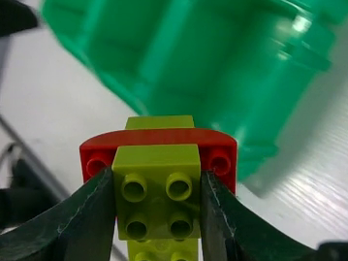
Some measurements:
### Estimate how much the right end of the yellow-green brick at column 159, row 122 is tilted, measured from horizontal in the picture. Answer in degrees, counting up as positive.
2

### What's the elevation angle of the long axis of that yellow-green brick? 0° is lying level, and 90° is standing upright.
39 deg

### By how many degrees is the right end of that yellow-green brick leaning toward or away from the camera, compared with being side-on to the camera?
4 deg toward the camera

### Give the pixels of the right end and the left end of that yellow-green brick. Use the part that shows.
column 194, row 121 and column 125, row 123

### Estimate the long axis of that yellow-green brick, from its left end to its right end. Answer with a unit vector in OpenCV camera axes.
[1.00, -0.03, -0.04]

